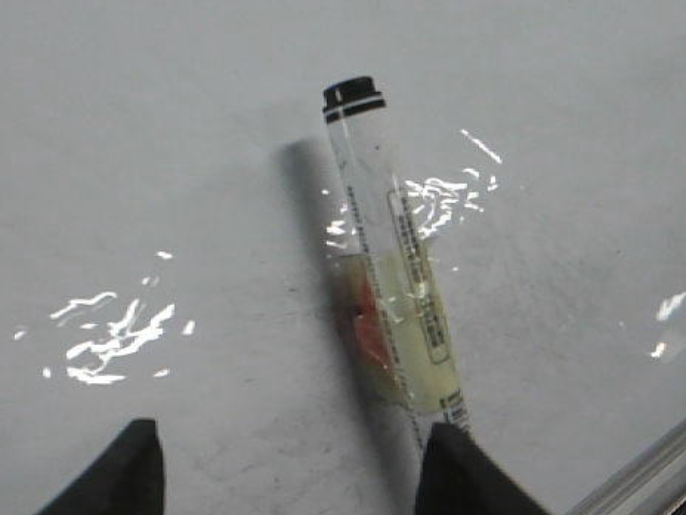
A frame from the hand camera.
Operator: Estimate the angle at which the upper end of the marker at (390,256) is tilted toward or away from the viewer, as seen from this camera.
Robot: toward the viewer by 8 deg
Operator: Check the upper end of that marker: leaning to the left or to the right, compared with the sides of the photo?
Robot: to the left
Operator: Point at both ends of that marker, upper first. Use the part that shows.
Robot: (345,81) and (436,433)
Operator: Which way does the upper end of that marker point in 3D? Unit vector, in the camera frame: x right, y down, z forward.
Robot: (-0.25, -0.96, -0.11)
